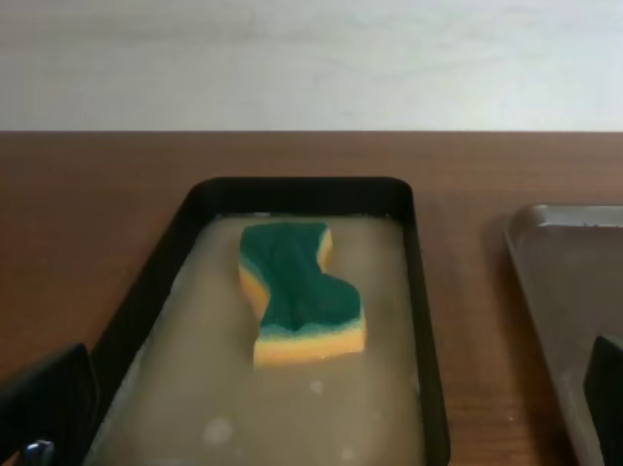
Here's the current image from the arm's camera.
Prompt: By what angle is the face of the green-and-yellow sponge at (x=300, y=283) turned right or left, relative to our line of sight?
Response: 6° left.

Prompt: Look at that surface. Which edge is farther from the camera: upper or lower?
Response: The upper edge.

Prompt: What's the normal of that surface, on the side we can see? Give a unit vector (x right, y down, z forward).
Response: (-0.05, -0.81, -0.58)

